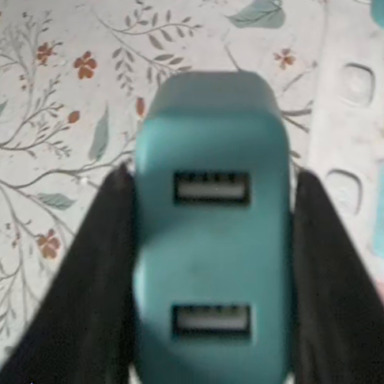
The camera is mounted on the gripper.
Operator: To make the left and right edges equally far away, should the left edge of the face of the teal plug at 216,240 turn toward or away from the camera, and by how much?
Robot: turn it 1 degree toward the camera
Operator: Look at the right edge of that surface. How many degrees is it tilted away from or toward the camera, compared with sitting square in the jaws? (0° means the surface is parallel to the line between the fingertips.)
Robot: 2 degrees toward
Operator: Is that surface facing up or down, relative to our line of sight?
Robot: down
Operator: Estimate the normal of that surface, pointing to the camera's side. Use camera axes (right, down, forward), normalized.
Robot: x=-0.06, y=0.27, z=-0.96
